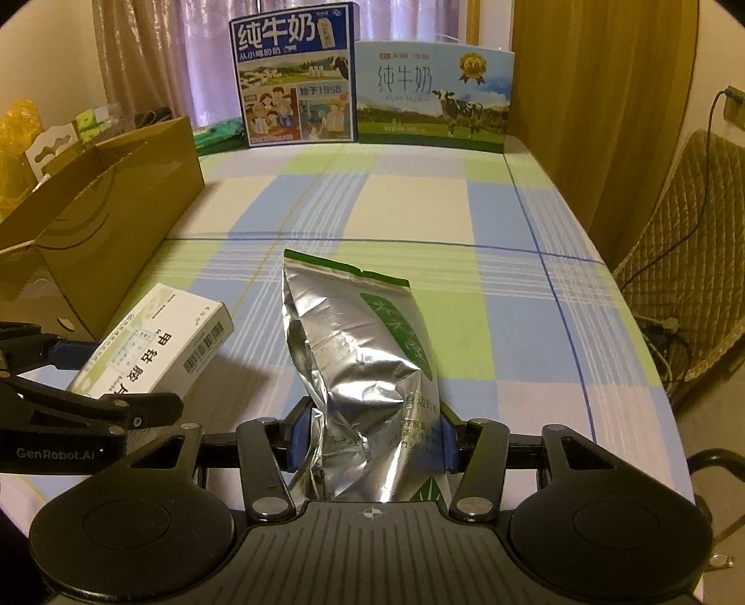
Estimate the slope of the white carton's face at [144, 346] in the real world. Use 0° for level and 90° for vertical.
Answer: 1 degree
